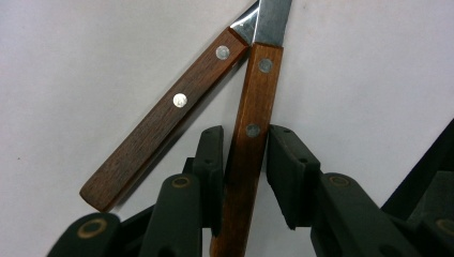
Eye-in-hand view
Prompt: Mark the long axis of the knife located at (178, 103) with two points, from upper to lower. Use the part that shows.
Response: (262, 7) and (91, 205)

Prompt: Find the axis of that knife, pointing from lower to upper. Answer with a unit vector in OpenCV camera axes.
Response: [0.66, -0.75, -0.03]

